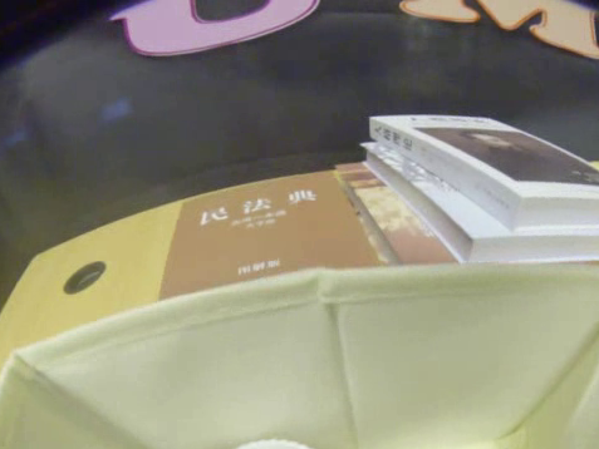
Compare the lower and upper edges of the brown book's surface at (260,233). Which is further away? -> Upper
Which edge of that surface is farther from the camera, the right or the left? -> Left
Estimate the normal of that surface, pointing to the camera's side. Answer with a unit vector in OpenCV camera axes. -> x=-0.17, y=-0.83, z=-0.53
